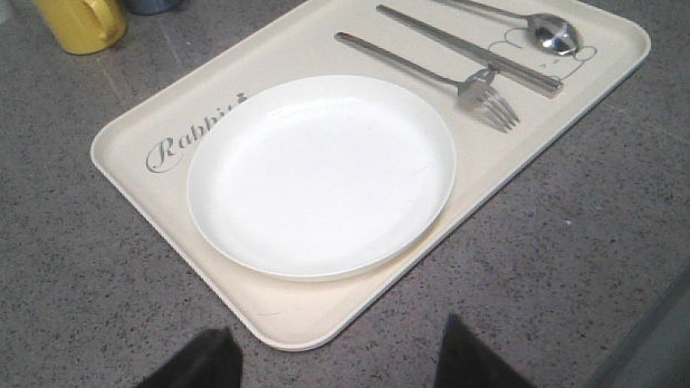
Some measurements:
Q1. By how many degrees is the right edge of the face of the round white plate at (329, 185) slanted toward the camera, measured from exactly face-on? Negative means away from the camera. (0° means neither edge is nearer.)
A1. 11

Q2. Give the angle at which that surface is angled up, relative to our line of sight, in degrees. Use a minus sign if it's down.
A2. 41

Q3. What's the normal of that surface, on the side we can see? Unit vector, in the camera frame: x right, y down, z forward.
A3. [-0.12, -0.64, -0.76]

